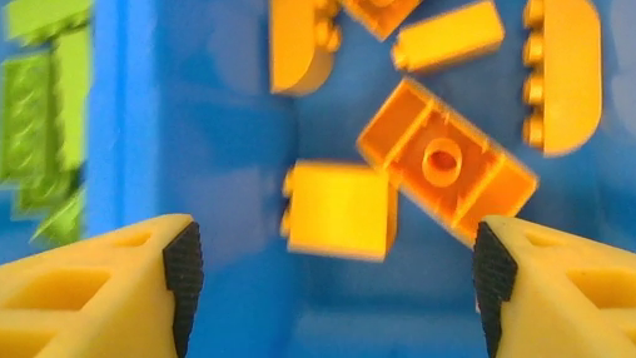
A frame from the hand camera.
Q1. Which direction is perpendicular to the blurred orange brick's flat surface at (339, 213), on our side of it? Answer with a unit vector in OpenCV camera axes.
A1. (-0.31, 0.08, -0.95)

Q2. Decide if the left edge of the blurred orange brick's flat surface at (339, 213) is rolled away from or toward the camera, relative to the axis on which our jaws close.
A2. Away

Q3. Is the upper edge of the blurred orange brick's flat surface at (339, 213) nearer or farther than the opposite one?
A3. Nearer

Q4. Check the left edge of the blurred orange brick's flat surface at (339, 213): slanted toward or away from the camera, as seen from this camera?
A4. Away

